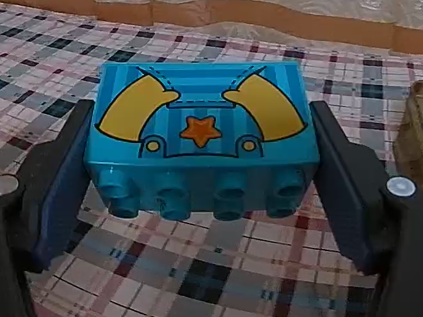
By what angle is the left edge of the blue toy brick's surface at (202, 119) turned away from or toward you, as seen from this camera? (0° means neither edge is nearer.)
1° away.
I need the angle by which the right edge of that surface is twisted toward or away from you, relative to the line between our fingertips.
2° toward.
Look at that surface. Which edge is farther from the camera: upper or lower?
Upper.
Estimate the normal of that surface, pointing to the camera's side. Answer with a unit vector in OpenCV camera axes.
x=0.00, y=-0.51, z=-0.86
